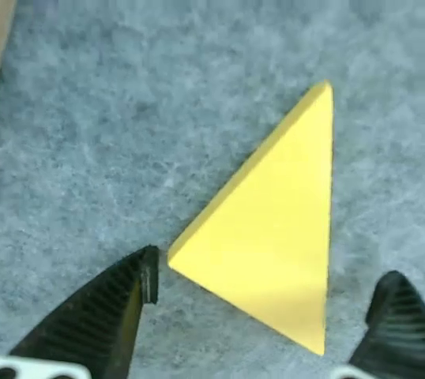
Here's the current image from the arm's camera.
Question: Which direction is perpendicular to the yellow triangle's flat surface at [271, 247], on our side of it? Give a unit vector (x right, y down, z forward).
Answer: [0.08, 0.47, -0.88]

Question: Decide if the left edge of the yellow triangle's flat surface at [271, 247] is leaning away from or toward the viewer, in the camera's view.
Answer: Toward

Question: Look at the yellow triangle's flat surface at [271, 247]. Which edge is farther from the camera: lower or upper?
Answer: Lower

